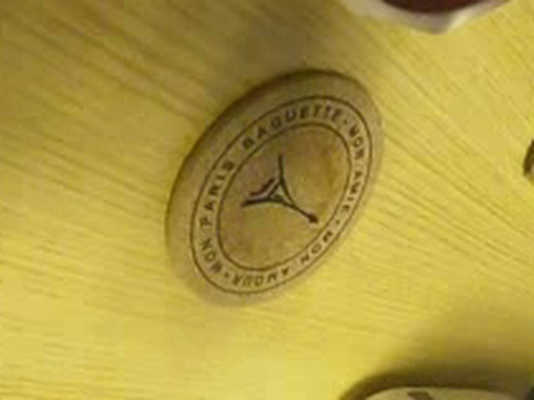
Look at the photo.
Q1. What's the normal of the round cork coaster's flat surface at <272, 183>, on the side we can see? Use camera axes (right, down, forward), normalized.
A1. [0.62, 0.33, -0.72]

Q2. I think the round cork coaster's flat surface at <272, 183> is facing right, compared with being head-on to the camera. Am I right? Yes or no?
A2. Yes.

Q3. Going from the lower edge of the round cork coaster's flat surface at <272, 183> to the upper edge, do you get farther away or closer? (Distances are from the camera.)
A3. Closer.

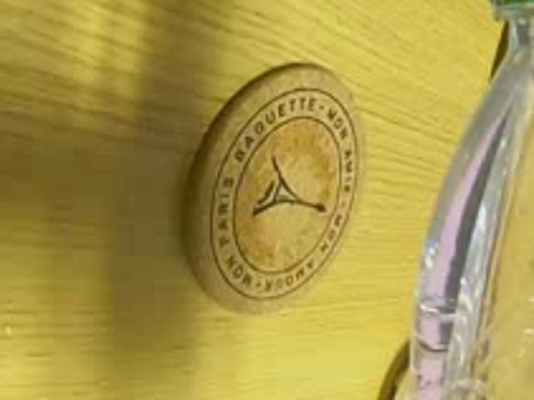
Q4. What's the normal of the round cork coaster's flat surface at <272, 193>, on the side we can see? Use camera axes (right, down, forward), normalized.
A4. [0.74, 0.14, -0.66]

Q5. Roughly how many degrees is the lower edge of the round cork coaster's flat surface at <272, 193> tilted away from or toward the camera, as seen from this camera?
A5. Away by 12 degrees.

